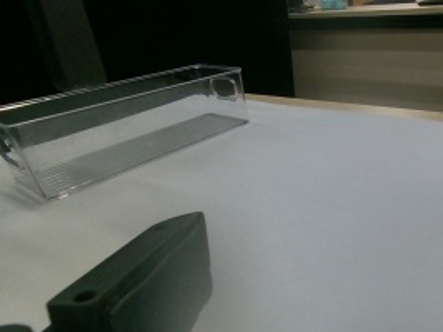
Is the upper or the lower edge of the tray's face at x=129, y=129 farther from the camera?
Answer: the lower edge
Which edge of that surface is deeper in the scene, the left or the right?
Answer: the right edge
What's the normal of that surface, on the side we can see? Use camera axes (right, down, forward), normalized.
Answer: [0.62, 0.22, -0.76]
